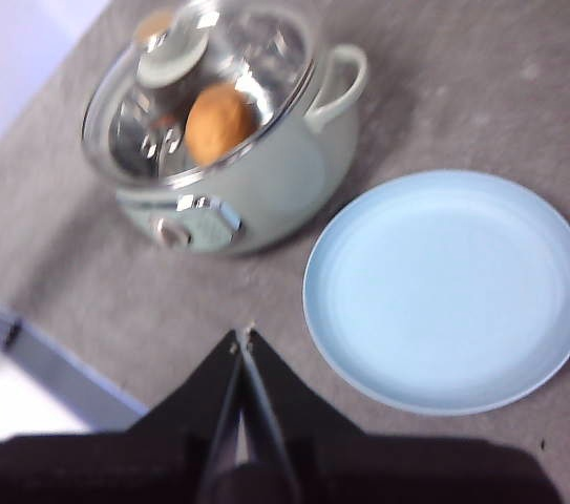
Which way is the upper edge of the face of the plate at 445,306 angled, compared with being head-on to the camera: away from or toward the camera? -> away
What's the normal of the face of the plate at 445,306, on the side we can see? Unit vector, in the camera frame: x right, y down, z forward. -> (-0.34, -0.47, -0.81)
